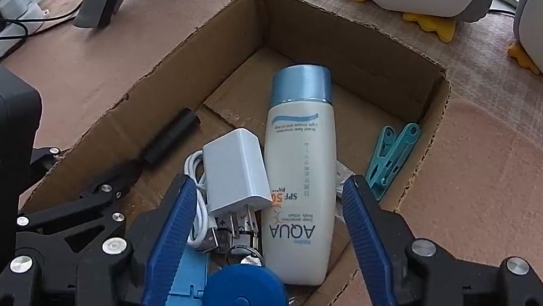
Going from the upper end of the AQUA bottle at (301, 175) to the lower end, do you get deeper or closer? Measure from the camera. closer
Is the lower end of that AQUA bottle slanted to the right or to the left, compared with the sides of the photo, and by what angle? to the left by 1 degree
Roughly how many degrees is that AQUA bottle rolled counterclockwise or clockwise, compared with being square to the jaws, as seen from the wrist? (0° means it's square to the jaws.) clockwise by 4 degrees
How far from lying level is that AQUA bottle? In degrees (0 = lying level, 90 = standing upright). 9 degrees
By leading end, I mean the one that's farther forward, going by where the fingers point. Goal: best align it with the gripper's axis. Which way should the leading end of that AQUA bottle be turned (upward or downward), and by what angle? turn it downward by 49 degrees
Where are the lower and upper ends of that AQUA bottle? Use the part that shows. (297, 286) and (303, 64)
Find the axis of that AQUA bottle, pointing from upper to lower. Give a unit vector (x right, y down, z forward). (-0.05, 0.96, -0.28)
